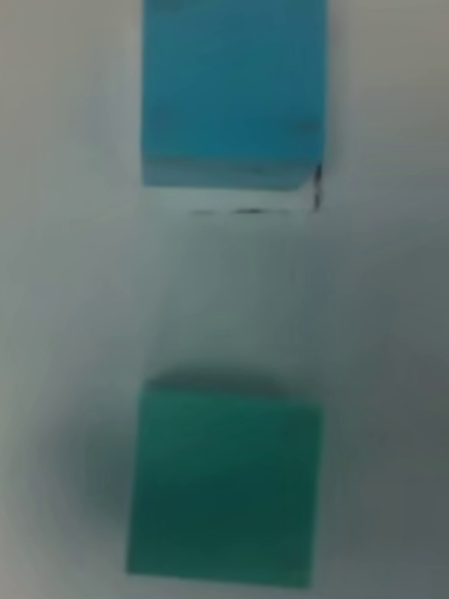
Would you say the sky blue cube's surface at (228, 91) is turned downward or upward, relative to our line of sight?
Upward.

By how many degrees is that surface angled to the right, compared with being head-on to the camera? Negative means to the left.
7

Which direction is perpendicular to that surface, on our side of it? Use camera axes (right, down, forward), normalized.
x=0.11, y=-0.10, z=-0.99

